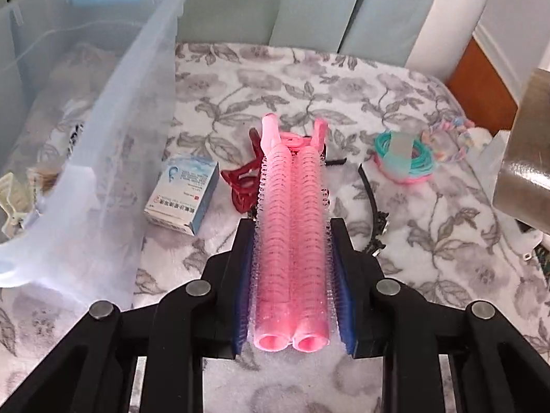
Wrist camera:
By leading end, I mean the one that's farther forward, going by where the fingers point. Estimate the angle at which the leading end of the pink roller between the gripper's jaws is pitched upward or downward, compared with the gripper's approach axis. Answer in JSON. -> {"direction": "up", "degrees": 27}
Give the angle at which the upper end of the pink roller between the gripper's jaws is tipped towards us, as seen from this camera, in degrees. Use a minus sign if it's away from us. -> -38
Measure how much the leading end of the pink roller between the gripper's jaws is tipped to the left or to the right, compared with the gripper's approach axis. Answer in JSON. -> {"direction": "right", "degrees": 1}
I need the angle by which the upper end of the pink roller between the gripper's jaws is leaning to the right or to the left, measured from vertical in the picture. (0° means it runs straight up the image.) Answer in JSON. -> {"direction": "right", "degrees": 2}
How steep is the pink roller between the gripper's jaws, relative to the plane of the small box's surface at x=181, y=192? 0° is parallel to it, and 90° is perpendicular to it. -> 4°
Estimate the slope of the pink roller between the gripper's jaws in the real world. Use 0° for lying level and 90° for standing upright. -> 5°
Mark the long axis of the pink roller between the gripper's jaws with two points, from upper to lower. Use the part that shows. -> x=280, y=114 and x=272, y=351
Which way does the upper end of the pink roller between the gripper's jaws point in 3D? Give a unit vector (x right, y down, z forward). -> [0.03, -0.80, 0.60]
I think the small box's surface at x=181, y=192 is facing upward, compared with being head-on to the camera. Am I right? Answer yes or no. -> yes
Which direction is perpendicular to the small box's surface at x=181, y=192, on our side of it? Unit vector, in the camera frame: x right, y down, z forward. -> [0.08, -0.54, -0.84]
